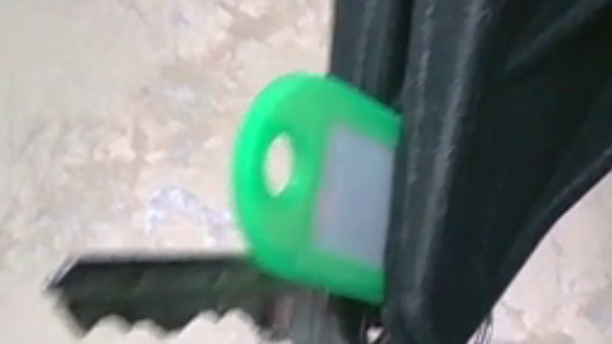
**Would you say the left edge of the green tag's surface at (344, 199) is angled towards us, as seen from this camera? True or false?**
True

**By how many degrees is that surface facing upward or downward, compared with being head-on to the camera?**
6° downward

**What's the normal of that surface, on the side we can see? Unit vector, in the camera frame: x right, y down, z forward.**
(0.76, 0.05, -0.64)

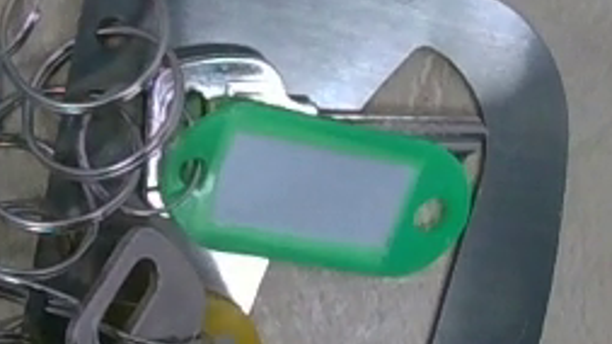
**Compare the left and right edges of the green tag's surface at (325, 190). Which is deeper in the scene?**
The right edge

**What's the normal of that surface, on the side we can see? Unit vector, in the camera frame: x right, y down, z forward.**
(0.33, 0.22, -0.92)

